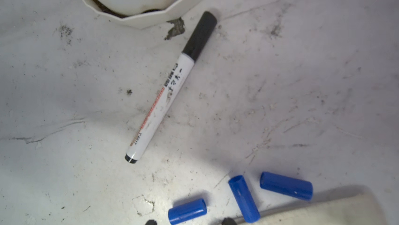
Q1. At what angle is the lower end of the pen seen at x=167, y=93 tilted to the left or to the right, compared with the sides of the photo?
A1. 30° left

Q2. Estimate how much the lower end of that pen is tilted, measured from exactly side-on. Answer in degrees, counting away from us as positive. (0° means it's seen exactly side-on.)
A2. 2

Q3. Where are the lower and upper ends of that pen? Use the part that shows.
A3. x=128, y=162 and x=212, y=14

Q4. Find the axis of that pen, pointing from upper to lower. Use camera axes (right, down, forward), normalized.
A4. [-0.56, 0.83, 0.02]

